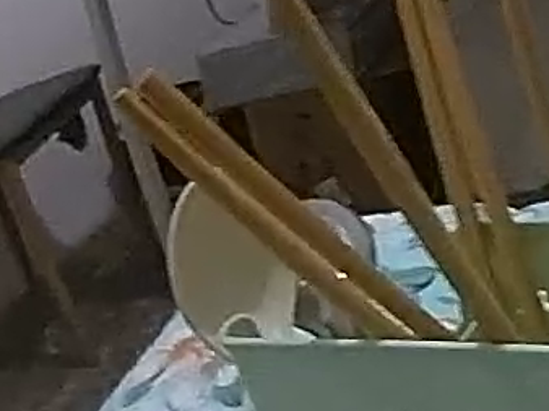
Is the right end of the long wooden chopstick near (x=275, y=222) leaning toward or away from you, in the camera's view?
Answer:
away
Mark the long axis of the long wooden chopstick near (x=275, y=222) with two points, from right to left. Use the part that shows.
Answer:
(x=435, y=354) and (x=122, y=84)
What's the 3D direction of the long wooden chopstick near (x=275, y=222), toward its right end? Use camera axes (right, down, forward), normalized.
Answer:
[0.73, 0.60, 0.31]
